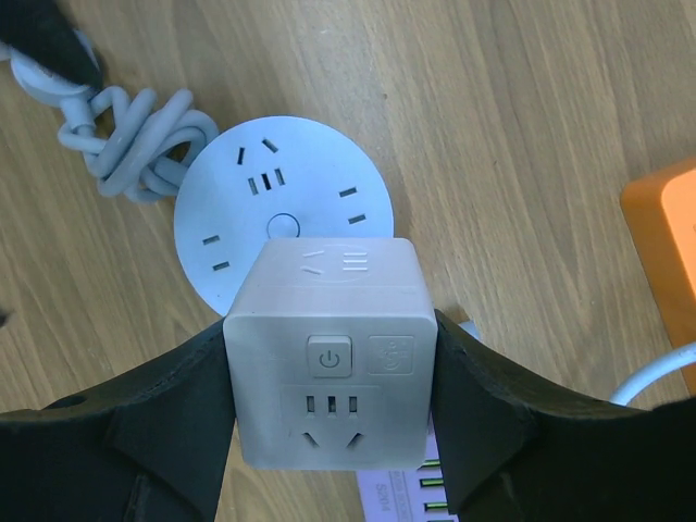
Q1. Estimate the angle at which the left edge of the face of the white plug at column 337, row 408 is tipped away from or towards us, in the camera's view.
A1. away from us by 2 deg

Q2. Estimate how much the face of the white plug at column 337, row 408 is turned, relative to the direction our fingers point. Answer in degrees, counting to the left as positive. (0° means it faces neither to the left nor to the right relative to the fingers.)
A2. 0

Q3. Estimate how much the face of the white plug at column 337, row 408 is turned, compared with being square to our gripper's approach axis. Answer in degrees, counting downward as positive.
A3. -28

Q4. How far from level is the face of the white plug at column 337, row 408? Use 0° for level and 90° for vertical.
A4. 15 deg

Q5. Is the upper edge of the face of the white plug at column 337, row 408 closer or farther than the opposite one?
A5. closer

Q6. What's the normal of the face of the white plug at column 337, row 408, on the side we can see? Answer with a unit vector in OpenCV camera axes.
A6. [0.00, 0.36, -0.93]

